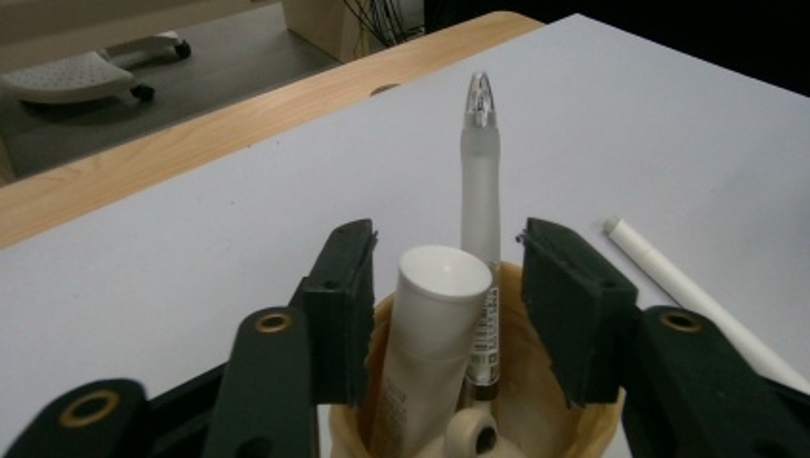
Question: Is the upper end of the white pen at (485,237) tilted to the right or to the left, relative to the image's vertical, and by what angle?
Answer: 3 deg left.

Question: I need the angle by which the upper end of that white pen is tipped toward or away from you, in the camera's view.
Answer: 10 deg toward.

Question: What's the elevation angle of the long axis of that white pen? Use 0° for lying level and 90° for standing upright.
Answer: 49 deg.

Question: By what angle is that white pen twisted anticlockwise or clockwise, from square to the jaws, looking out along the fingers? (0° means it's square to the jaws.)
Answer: 4 deg anticlockwise.

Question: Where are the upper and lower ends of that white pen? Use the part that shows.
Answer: (476,73) and (493,405)

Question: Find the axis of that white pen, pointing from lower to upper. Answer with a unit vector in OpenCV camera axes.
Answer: [-0.07, -0.99, -0.12]

